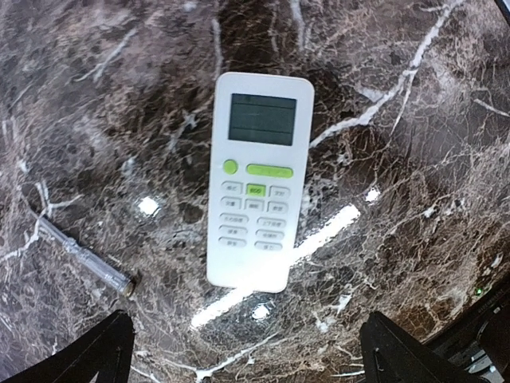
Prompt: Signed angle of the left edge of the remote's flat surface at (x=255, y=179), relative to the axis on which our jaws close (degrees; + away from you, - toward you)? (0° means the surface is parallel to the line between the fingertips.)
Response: 5

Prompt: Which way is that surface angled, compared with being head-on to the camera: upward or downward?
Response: Downward.

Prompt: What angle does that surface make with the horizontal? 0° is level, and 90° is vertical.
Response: 0 degrees.

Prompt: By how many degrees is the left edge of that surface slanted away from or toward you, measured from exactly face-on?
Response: Away from me by 4 degrees.

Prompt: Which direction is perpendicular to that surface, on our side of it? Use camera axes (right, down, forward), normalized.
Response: [-0.07, 0.27, -0.96]

